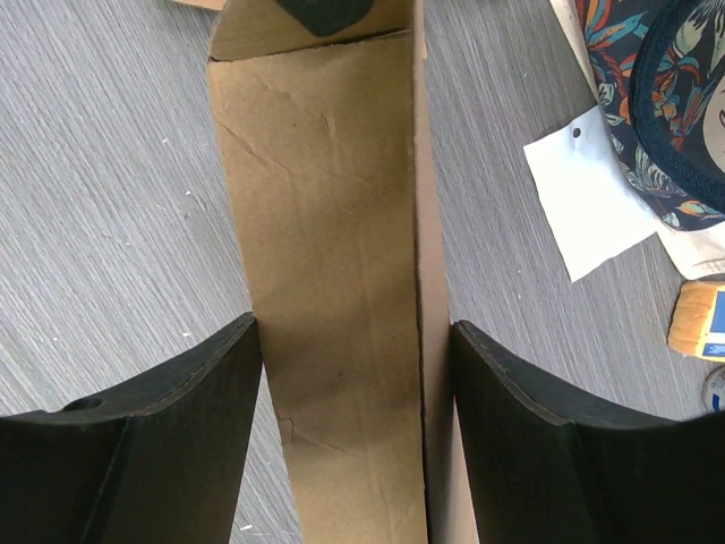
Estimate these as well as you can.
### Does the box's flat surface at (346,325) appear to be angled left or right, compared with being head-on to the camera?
Left

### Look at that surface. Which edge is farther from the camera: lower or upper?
Lower

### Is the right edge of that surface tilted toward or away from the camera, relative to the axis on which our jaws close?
Toward

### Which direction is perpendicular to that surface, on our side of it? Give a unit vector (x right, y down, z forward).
[-0.22, 0.27, -0.94]

